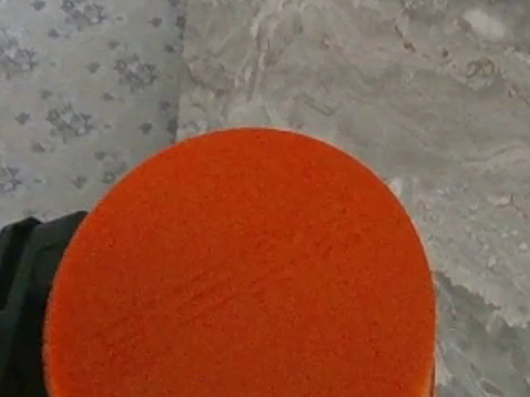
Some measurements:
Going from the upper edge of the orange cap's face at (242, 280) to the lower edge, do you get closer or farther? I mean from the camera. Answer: Closer.
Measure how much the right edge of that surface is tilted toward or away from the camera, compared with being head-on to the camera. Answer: 6 degrees toward.
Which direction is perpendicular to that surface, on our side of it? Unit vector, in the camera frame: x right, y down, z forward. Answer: x=-0.07, y=-0.41, z=-0.91
